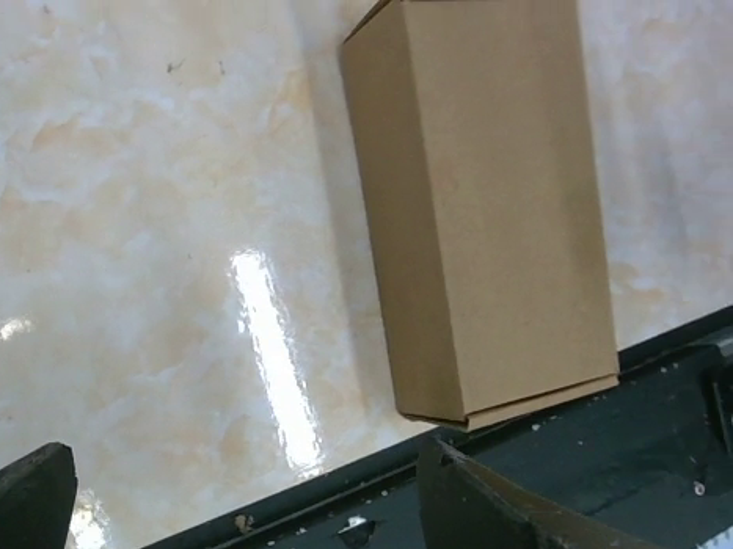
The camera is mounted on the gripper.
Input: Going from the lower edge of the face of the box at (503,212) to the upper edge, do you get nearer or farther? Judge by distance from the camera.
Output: Farther
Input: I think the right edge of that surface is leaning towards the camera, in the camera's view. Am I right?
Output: Nope
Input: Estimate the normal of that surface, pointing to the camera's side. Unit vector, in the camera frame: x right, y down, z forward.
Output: x=0.50, y=-0.11, z=-0.86
